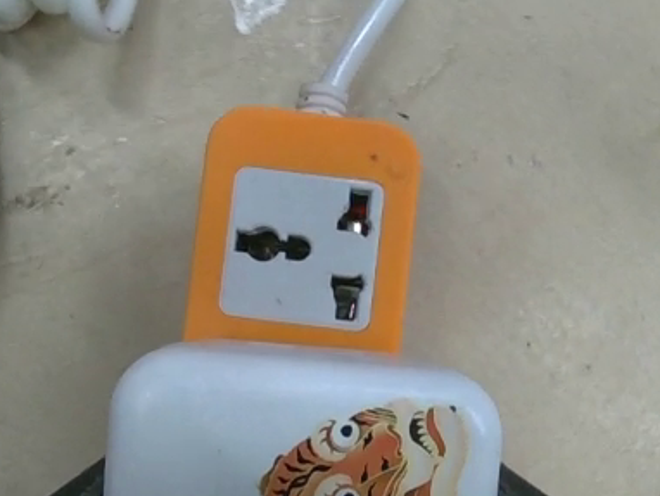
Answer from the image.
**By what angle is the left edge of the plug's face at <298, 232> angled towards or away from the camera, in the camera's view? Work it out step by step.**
Normal (right, down, forward): x=0.09, y=-0.18, z=-0.98
Result: towards by 3°

